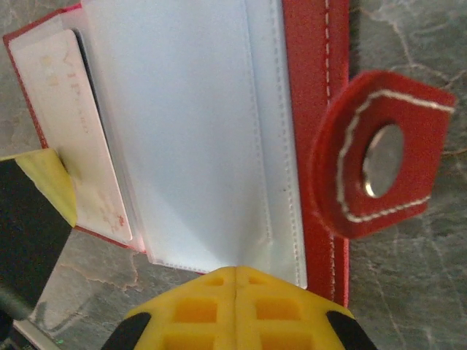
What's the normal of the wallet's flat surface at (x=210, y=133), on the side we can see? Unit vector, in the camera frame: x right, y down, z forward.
[-0.47, 0.34, -0.82]
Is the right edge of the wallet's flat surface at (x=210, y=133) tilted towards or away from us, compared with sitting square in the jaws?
towards
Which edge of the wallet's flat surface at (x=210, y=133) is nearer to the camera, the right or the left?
right
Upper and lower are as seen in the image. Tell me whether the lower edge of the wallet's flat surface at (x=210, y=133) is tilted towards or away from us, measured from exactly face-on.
away
